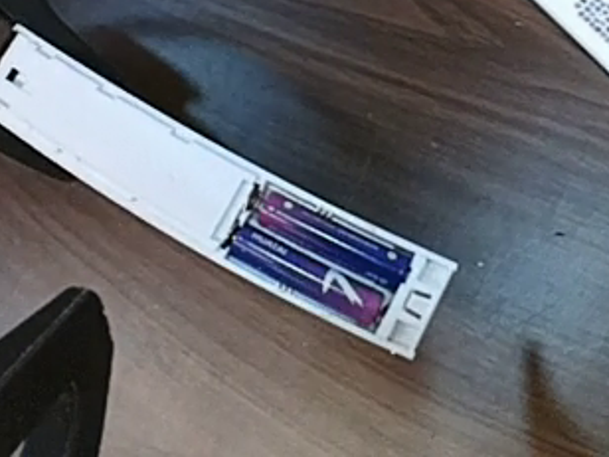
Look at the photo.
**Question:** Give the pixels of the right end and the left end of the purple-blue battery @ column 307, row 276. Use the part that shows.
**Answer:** column 383, row 313 and column 232, row 237

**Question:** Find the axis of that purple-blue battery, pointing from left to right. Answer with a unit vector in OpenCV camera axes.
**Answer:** [0.89, 0.45, -0.08]

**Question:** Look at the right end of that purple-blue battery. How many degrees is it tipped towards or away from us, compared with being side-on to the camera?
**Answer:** 2° towards us.

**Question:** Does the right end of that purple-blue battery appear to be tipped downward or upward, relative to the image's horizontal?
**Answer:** Downward.

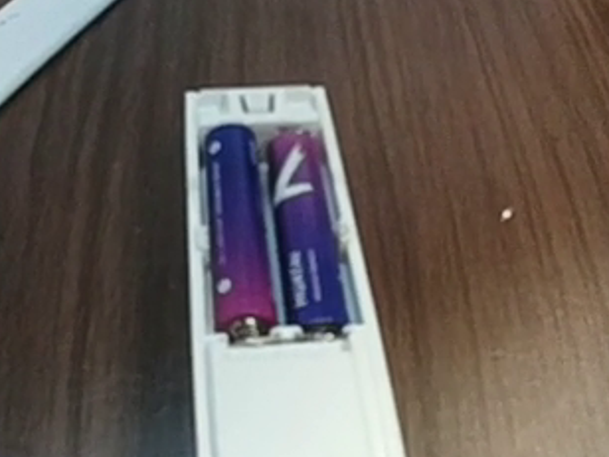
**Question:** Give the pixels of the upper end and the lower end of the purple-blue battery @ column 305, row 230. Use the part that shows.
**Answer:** column 293, row 131 and column 316, row 329

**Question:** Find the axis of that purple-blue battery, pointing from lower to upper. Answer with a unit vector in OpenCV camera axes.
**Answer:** [-0.09, -0.80, 0.60]

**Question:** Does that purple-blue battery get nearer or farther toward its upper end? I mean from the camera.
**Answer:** Farther.

